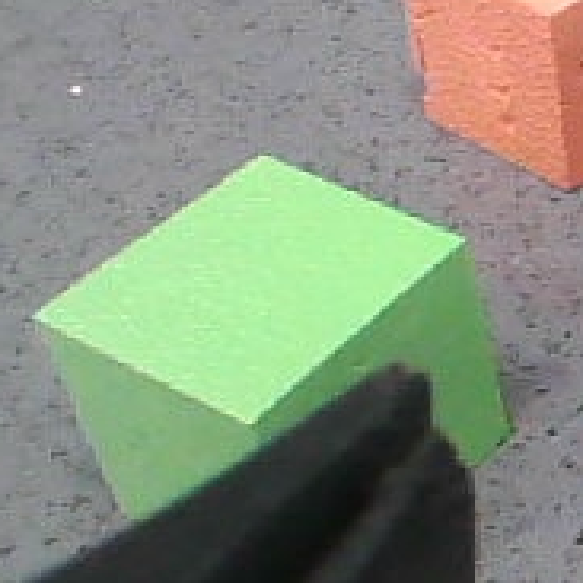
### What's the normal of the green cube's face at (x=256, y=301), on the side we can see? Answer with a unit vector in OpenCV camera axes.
[-0.23, -0.73, -0.65]

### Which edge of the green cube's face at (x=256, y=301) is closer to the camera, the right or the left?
the right edge

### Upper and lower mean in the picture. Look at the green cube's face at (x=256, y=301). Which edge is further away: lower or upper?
the upper edge

